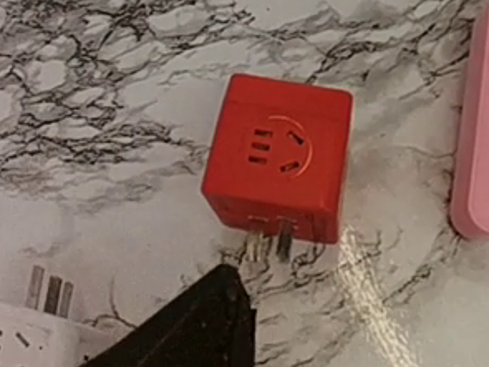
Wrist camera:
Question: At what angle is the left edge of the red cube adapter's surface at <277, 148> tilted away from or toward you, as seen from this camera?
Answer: 5 degrees away.

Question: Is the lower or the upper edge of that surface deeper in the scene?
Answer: Upper.

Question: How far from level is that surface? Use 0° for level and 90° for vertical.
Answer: 0 degrees.

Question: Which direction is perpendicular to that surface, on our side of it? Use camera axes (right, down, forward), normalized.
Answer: (-0.14, -0.33, -0.93)

